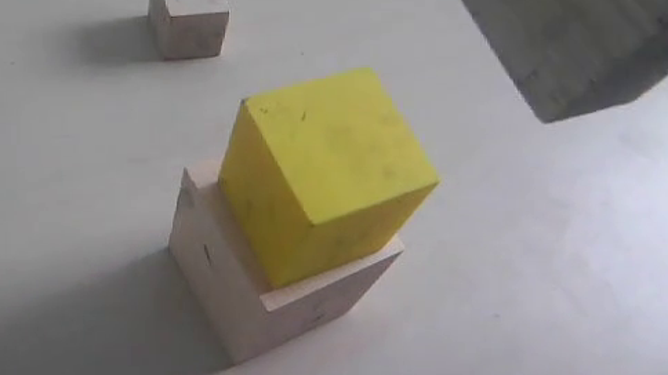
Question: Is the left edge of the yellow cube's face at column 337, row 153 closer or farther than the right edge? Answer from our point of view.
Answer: Closer

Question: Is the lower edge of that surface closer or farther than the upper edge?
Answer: Closer

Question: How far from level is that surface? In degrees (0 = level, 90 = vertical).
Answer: 2 degrees

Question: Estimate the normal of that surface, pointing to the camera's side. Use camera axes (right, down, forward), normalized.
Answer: [0.32, -0.52, -0.79]

